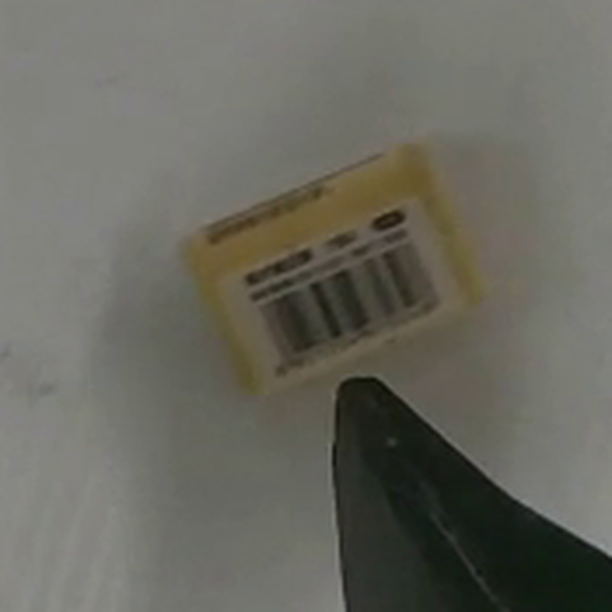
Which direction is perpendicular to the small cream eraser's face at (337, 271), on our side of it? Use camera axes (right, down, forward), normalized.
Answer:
(0.02, 0.08, -1.00)
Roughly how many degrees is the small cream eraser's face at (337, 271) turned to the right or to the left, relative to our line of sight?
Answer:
2° to the right
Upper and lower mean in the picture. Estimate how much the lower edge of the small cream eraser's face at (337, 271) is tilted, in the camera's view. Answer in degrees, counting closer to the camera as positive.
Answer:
-3
